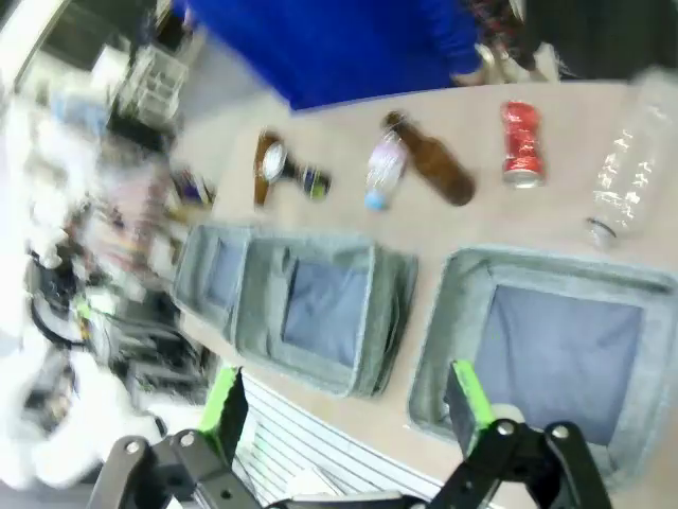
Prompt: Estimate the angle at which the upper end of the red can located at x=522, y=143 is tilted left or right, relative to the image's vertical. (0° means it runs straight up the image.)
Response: left by 5 deg

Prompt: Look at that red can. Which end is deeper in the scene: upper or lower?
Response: upper

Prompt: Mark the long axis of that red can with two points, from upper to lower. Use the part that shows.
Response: x=517, y=100 and x=525, y=186

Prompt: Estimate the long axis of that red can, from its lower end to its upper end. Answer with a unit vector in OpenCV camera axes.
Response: [0.16, -0.94, 0.29]

